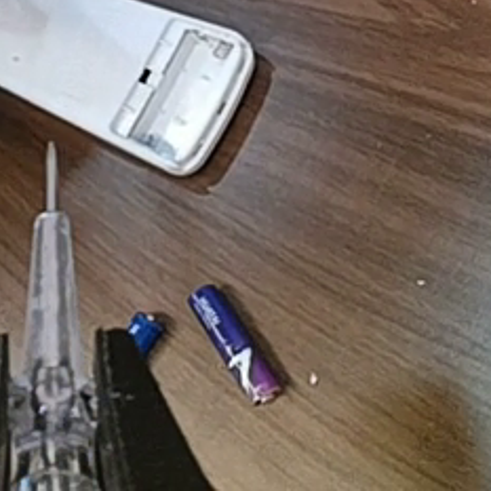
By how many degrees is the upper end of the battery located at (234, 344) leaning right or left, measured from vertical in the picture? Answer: left by 33 degrees
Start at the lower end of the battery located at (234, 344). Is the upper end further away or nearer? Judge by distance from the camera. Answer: further away
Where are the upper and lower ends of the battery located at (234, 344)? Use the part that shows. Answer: (198, 288) and (271, 400)
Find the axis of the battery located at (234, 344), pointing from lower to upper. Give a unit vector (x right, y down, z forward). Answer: [-0.54, -0.75, 0.38]
